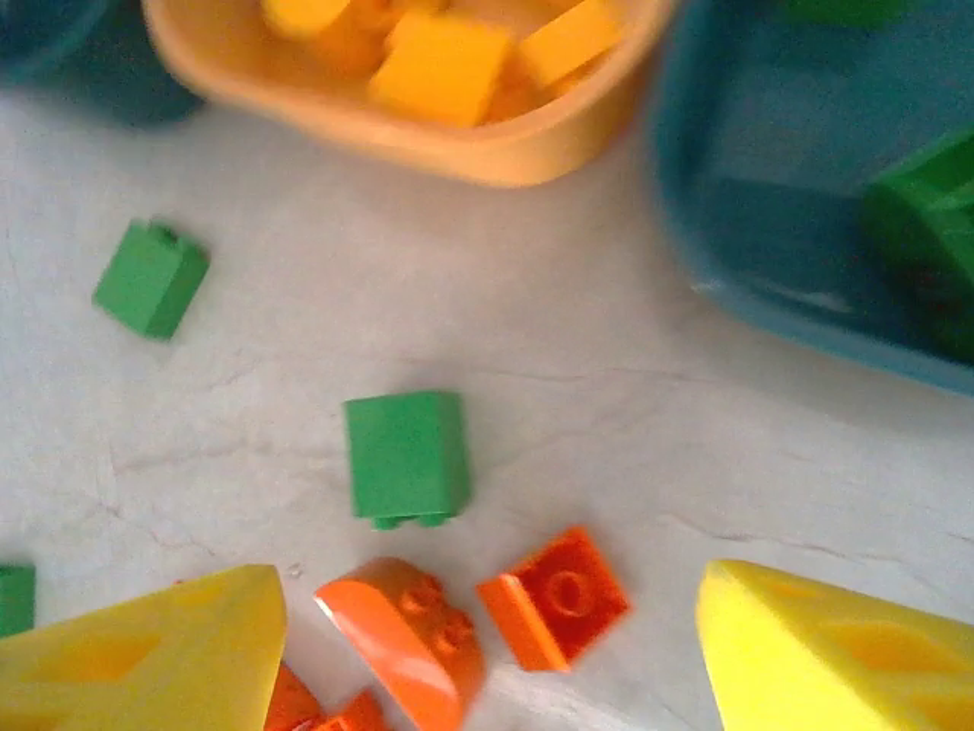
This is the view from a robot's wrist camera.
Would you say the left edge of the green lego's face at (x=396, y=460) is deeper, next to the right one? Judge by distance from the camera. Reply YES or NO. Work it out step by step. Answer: Normal (right, down, forward): x=-0.25, y=-0.08, z=-0.97
Result: YES
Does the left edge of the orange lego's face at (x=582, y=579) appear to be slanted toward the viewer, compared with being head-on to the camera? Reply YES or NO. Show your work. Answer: Normal (right, down, forward): x=0.36, y=-0.42, z=-0.83
Result: YES
